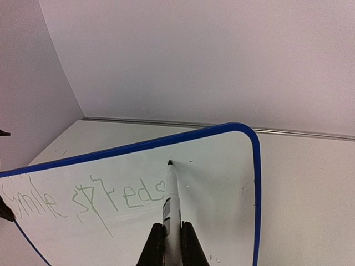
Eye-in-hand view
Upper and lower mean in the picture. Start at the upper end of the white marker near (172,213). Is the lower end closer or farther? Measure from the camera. closer
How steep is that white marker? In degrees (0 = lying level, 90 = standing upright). 16 deg
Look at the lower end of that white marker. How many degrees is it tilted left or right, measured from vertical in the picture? 2 deg right
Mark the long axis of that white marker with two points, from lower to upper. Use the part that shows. (174,265) and (170,160)
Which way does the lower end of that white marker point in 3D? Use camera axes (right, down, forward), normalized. (0.04, 0.31, -0.95)
